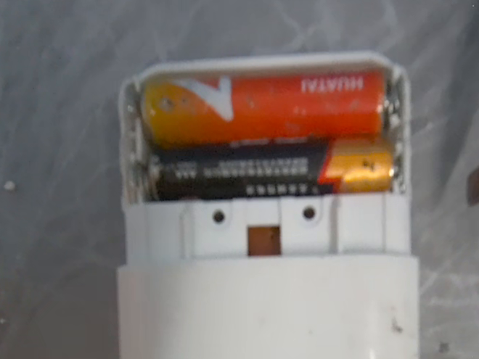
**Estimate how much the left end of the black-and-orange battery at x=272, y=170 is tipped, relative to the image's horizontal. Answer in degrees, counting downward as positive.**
3

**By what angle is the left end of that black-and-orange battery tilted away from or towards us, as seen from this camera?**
away from us by 4 deg

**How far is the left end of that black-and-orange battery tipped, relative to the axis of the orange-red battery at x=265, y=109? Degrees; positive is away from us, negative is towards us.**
2

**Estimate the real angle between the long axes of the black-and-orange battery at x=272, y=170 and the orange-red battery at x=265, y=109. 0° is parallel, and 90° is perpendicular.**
2 deg

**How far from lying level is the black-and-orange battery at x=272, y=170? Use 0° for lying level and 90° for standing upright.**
9 deg

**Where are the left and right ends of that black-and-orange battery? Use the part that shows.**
x=150, y=176 and x=395, y=165

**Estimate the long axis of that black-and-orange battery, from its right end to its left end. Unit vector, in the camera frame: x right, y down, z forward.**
(-0.99, 0.05, 0.14)

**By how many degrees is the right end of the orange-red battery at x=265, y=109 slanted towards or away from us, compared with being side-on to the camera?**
towards us by 3 deg

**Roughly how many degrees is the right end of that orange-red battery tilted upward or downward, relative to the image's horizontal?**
upward by 2 deg

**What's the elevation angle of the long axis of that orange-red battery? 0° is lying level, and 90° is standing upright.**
11 deg

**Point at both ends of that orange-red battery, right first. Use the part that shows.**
x=386, y=106 and x=143, y=113

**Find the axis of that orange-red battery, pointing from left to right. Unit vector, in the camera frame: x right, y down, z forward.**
(0.99, -0.04, -0.11)

